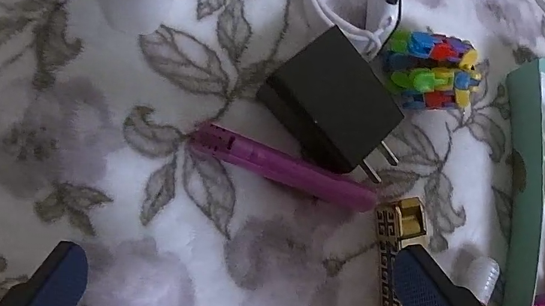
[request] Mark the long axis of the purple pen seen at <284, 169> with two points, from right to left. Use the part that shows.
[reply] <375, 205> and <193, 131>
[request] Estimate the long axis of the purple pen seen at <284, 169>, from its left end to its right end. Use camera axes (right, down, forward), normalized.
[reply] (0.90, 0.37, 0.21)
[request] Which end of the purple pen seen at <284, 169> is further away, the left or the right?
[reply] the right end
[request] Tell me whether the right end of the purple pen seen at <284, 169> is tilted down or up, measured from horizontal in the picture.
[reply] down
